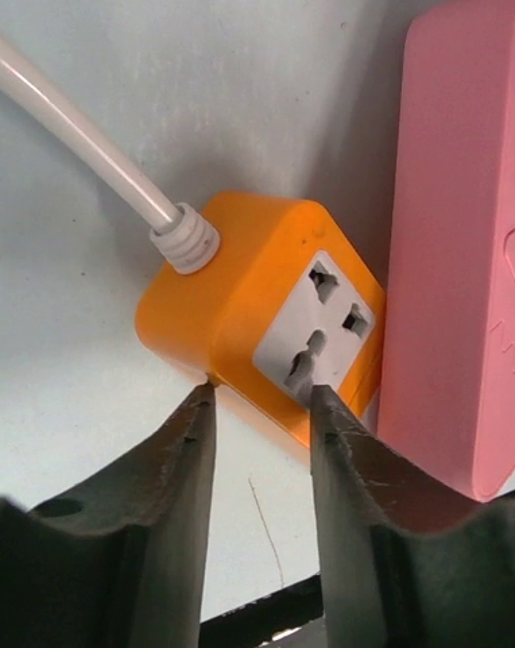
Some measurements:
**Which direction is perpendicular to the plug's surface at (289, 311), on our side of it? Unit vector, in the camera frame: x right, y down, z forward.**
(0.64, 0.18, -0.75)

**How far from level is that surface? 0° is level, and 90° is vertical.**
18 deg

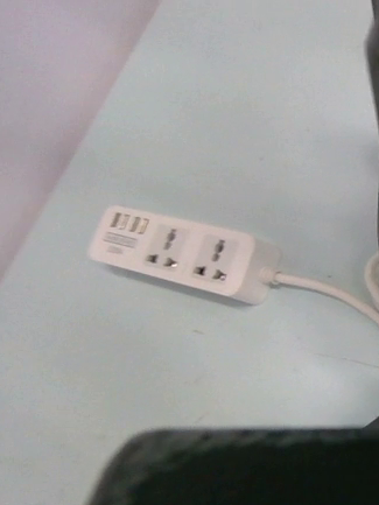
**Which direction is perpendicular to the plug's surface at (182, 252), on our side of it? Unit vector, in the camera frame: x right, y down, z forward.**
(-0.69, -0.31, -0.66)

